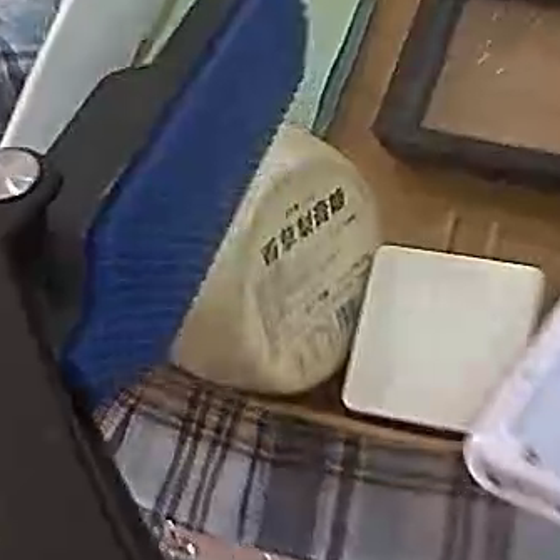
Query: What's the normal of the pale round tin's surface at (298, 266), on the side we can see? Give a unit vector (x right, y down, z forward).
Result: x=0.79, y=0.22, z=-0.57
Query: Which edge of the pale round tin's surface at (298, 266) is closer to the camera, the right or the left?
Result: left
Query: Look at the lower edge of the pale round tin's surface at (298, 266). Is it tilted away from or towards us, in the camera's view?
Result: away
